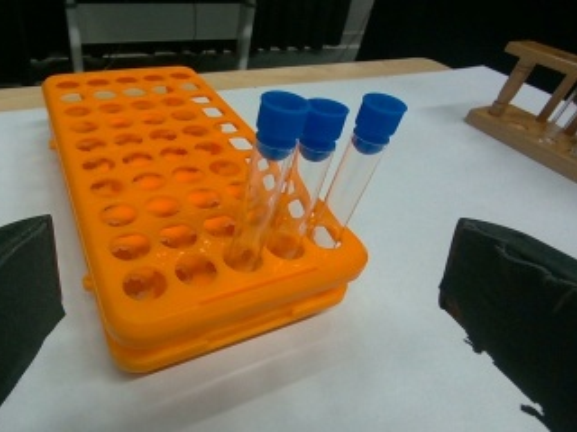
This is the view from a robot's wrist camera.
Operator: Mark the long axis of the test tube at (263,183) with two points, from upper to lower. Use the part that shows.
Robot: (290,92) and (238,270)
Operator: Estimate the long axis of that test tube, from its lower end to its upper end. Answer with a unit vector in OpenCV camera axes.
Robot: [0.26, -0.68, -0.68]
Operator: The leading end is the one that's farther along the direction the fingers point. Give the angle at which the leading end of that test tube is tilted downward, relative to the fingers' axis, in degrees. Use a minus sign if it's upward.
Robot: 61
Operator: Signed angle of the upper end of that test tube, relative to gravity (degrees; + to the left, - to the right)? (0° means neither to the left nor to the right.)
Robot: -3
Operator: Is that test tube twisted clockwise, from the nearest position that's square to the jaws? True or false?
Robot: True.
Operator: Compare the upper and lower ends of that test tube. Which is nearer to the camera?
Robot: The upper end.
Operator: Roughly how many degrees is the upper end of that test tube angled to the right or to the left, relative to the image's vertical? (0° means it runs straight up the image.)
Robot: 16 deg to the right.
